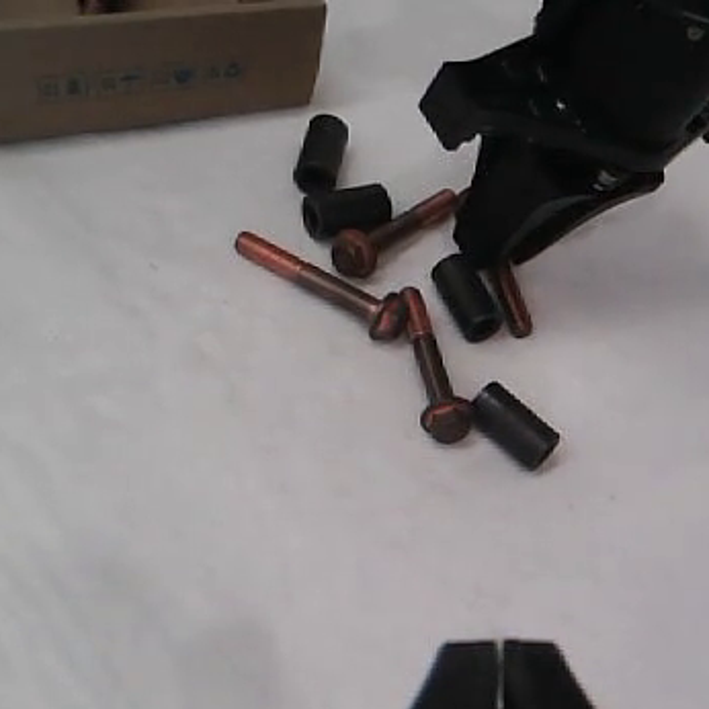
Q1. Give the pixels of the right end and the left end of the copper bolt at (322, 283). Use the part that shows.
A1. (404, 327) and (237, 238)

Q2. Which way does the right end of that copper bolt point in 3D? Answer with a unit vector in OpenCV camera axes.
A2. [0.85, 0.46, -0.27]

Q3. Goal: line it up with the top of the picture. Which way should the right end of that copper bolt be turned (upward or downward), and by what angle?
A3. turn it up by 28°

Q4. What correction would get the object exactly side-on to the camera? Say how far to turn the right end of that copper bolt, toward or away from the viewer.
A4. turn it away from the viewer by 19°

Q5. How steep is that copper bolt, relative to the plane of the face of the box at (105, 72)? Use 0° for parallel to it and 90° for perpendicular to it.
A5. 58°

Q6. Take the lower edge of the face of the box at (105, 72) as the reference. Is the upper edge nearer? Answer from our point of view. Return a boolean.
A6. true

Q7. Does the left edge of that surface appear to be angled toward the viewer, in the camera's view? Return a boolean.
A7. true

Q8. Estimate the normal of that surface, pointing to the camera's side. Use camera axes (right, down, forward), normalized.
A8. [0.43, 0.75, -0.50]

